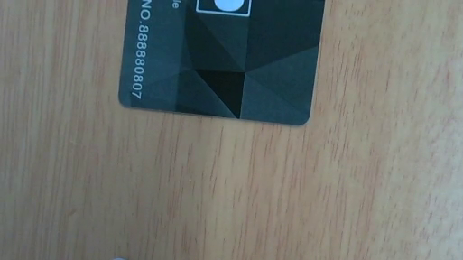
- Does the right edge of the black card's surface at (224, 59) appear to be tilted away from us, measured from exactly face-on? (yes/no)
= No
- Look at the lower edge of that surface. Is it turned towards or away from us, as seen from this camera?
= Towards
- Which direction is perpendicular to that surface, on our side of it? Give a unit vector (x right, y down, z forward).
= [-0.23, -0.18, -0.96]
